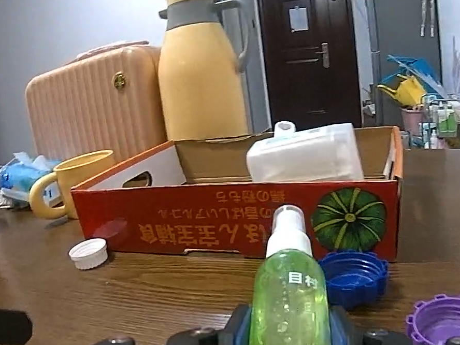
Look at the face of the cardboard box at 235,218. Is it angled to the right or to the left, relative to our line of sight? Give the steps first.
Normal (right, down, forward): (-0.37, 0.35, -0.86)
Result: To the left.
